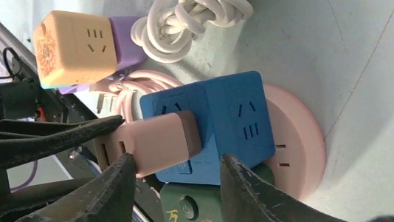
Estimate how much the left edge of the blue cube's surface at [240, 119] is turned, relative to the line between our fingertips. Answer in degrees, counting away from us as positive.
-43
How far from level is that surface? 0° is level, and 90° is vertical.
89°
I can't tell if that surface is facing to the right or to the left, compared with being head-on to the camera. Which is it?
Right
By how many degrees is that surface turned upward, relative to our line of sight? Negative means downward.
5
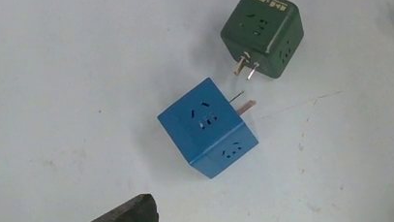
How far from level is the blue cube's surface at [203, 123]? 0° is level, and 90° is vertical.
1°
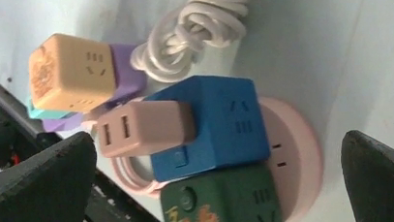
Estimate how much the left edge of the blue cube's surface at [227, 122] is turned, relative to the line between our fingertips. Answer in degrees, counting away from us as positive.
-48
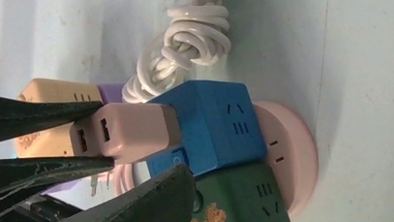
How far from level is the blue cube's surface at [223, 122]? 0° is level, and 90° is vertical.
89°
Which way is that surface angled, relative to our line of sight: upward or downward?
Up
